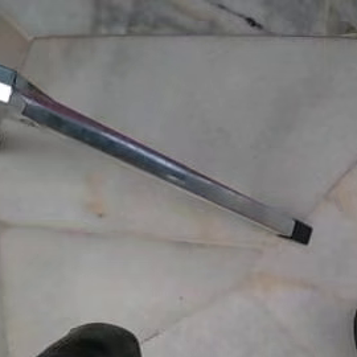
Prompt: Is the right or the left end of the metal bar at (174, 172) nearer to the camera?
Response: The left end

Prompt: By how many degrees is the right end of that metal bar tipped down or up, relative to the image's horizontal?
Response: Down by 25 degrees

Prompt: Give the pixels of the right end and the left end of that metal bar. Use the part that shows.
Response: (310, 237) and (15, 97)

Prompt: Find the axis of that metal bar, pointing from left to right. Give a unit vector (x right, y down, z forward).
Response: [0.75, 0.33, 0.58]

